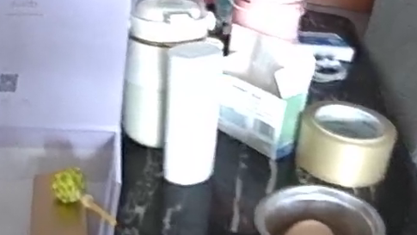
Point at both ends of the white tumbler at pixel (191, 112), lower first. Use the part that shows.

(185, 185) and (196, 39)

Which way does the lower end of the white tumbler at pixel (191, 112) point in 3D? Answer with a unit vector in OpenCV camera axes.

[-0.08, 0.89, 0.45]

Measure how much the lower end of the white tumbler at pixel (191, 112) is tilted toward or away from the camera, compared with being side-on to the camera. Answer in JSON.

{"direction": "away", "degrees": 27}

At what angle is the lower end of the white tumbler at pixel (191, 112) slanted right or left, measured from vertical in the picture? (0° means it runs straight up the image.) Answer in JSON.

{"direction": "left", "degrees": 4}

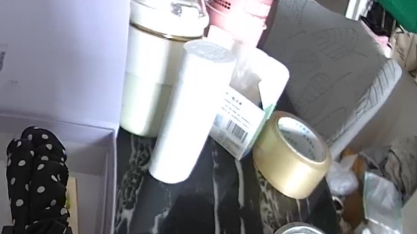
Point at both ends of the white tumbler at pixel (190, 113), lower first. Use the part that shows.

(162, 182) and (213, 42)

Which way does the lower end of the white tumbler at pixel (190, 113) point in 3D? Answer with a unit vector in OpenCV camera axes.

[-0.35, 0.79, 0.51]

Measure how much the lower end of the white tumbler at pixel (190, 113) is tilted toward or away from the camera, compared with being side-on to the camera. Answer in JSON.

{"direction": "away", "degrees": 33}

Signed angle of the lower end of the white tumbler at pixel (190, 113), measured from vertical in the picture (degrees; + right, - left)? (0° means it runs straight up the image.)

-20

